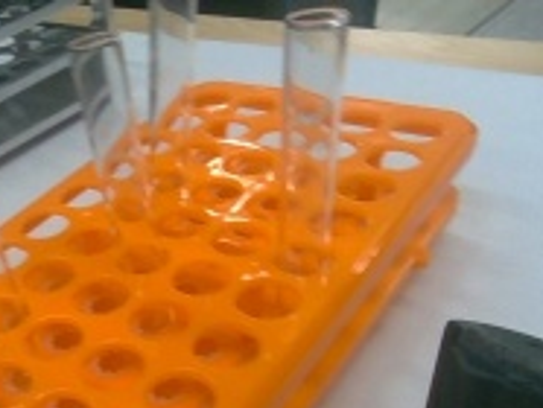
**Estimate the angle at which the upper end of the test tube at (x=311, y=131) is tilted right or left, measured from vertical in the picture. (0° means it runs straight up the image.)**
Right by 4 degrees

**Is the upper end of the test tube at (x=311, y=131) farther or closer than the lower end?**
Closer

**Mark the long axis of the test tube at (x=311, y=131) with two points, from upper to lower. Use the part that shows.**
(x=319, y=7) and (x=303, y=243)

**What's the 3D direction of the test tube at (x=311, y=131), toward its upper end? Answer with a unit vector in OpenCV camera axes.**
(0.00, -0.90, -0.44)

